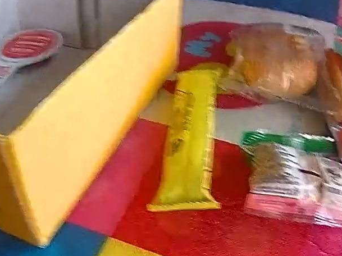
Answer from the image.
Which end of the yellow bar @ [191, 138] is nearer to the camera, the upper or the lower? The lower end.
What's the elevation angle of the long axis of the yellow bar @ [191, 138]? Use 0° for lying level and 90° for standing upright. 4 degrees.
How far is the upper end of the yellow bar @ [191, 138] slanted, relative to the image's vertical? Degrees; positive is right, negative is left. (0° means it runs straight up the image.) 6
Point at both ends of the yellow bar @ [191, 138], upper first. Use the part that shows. [198, 61] and [182, 216]
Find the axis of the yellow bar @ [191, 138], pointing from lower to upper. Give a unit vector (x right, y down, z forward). x=0.11, y=-0.69, z=0.72
